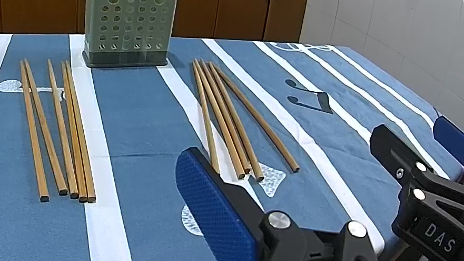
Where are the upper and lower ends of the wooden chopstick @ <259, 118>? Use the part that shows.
<216, 67> and <298, 171>
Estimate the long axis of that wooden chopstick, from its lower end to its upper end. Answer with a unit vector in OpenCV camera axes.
(-0.43, -0.59, 0.68)
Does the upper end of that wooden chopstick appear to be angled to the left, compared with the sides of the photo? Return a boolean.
true
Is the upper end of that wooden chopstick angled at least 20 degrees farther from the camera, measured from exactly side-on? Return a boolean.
true
